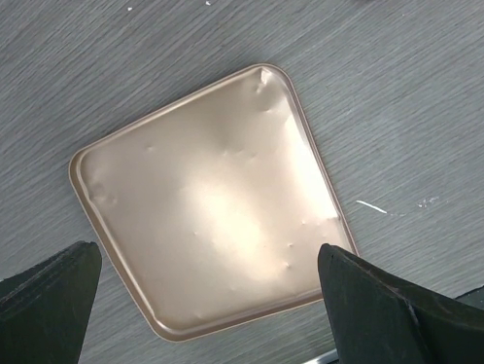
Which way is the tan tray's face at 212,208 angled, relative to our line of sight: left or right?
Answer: Left.
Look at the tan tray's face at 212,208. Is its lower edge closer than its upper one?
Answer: Nope.
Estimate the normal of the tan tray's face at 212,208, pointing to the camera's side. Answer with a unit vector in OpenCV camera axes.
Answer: x=-0.08, y=0.26, z=-0.96
